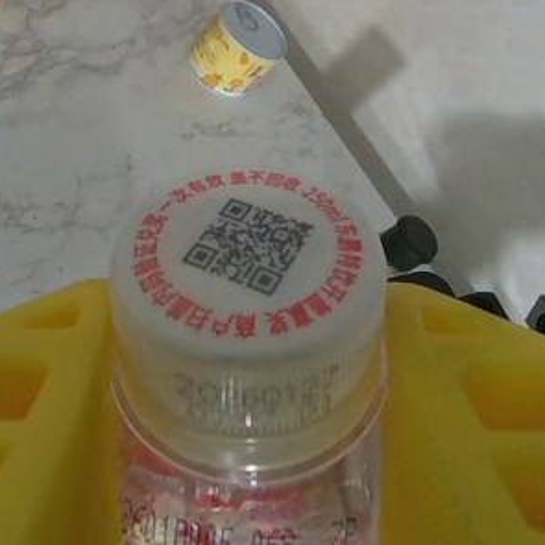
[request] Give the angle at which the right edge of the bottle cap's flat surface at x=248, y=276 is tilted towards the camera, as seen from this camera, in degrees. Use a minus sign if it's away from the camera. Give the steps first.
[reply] Normal (right, down, forward): [0.03, -0.69, -0.72]
Result: -1
